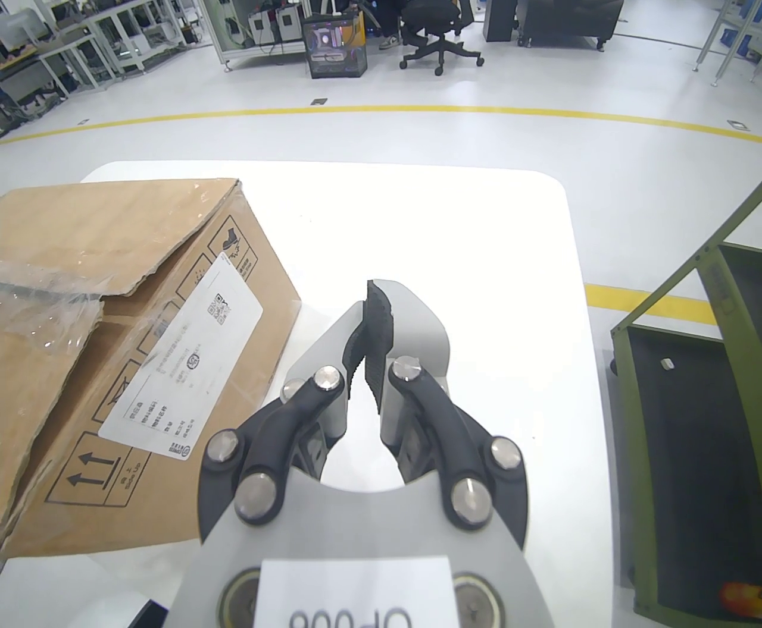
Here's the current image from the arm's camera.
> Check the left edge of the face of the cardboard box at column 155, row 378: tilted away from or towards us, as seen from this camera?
Towards.
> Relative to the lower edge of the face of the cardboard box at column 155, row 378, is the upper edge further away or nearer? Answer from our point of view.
Nearer.
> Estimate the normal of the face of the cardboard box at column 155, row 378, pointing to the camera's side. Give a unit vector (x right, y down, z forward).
x=0.97, y=0.13, z=-0.20
